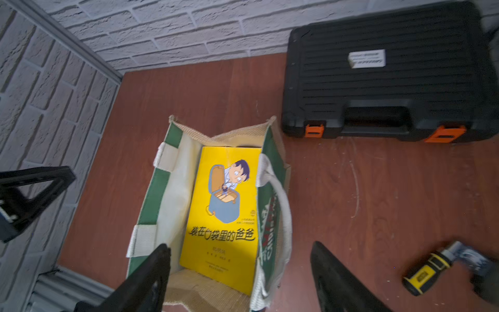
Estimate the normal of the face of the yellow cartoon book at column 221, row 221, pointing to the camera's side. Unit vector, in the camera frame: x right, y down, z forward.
(-0.31, -0.31, -0.90)
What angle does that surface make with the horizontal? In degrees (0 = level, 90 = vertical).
4°
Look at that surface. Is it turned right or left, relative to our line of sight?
left
